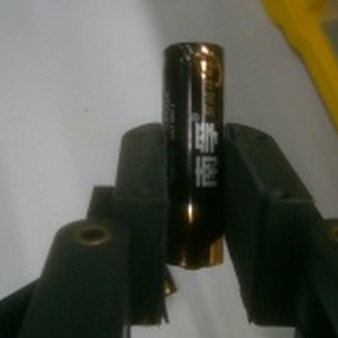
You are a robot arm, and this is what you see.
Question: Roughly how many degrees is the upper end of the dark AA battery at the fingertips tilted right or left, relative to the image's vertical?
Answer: 0 degrees.

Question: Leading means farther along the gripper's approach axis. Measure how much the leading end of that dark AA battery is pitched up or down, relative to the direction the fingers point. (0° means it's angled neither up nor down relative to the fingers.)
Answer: 61 degrees up.

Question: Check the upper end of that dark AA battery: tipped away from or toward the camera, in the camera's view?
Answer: Away.

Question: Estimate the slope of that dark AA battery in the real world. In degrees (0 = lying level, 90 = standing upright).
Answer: 13 degrees.

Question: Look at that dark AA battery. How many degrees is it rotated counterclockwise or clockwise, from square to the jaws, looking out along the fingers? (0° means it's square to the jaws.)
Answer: 1 degree clockwise.

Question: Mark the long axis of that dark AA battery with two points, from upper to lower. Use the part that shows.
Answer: (x=196, y=43) and (x=196, y=267)

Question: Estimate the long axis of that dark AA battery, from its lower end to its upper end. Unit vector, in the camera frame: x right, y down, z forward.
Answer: x=0.01, y=-0.99, z=0.12

